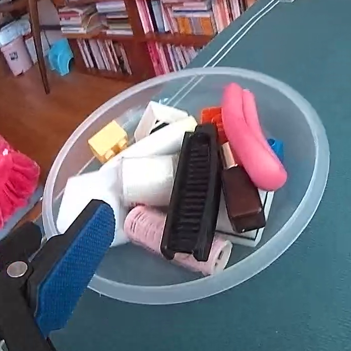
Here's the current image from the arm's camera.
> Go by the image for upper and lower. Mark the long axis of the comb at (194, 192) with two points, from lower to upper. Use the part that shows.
(187, 262) and (203, 122)
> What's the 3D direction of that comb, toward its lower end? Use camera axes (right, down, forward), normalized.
x=-0.15, y=0.77, z=-0.63
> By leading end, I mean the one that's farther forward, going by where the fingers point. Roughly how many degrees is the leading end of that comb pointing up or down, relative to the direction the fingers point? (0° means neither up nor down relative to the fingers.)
up by 24 degrees
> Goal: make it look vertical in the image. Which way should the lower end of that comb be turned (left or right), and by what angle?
turn it right by 7 degrees
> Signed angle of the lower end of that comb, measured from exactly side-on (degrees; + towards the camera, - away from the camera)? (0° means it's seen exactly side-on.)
39
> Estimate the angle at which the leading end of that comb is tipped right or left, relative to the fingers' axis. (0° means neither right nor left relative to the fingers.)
0 degrees
